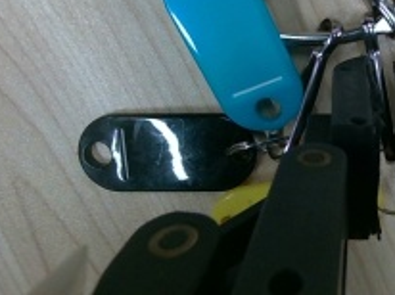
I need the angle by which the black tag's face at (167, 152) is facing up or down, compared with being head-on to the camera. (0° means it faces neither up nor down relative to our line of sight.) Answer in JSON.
{"direction": "down", "degrees": 22}
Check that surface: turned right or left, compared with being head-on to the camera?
Left.
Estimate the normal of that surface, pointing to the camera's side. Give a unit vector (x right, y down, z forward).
(-0.28, 0.35, -0.89)
